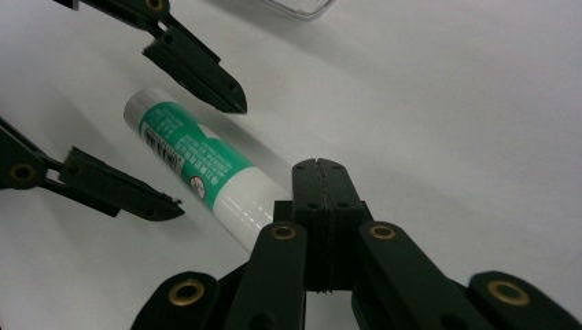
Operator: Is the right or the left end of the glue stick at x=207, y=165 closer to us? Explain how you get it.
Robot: Ends: left x=134, y=95; right x=272, y=227
Axis, right to left (right, down, forward): [-0.72, -0.58, 0.39]
Result: the right end
